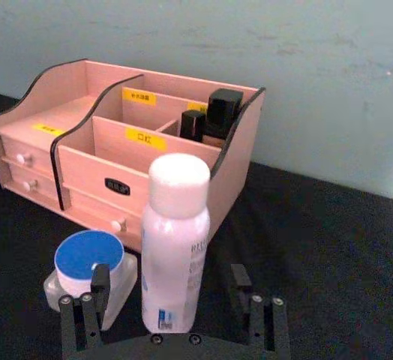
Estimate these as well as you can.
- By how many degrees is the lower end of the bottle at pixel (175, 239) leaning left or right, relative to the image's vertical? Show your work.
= Ends: lower (165, 334); upper (184, 153)
Result: 6 degrees left
